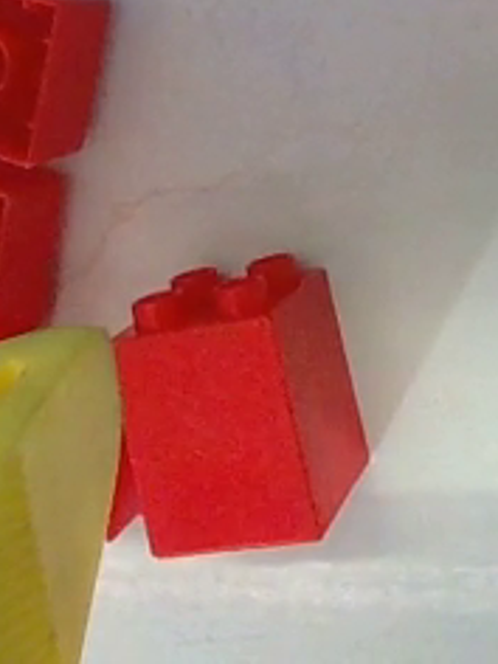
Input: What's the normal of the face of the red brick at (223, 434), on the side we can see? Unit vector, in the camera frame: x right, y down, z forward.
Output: [-0.33, 0.28, -0.90]
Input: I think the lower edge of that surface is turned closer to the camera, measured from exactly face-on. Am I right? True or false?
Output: False
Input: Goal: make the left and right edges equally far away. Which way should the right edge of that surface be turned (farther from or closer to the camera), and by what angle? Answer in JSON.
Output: {"turn": "farther", "degrees": 22}
